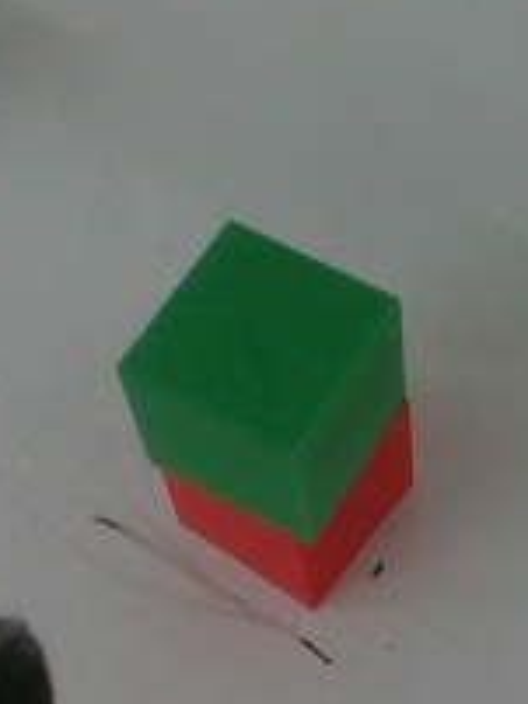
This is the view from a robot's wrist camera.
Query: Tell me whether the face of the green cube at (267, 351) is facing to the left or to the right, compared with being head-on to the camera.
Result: Left
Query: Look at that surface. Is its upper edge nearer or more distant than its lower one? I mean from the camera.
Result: More distant
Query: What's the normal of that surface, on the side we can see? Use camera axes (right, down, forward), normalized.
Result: [-0.14, -0.39, -0.91]
